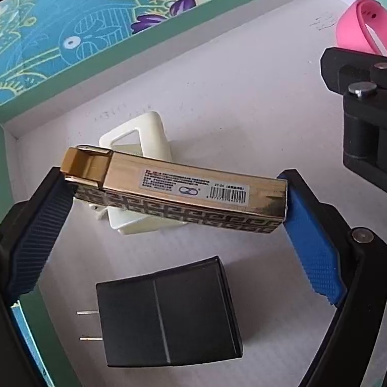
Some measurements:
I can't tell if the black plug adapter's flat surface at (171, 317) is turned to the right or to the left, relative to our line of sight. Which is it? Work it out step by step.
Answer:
Normal (right, down, forward): (-0.19, -0.34, -0.92)
Result: Left.
